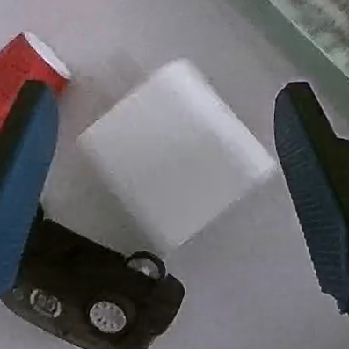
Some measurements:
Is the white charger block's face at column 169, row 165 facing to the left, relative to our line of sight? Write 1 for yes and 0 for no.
1

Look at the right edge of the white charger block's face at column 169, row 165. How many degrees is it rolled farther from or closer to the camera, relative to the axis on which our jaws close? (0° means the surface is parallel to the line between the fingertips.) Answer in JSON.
{"direction": "closer", "degrees": 10}

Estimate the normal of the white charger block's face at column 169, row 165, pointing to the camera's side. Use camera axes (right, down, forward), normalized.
x=-0.14, y=0.07, z=-0.99

